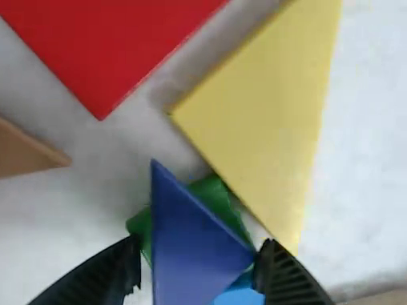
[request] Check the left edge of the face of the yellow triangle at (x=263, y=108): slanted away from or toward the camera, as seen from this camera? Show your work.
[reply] Normal (right, down, forward): [0.23, 0.19, -0.95]
Result: Toward.
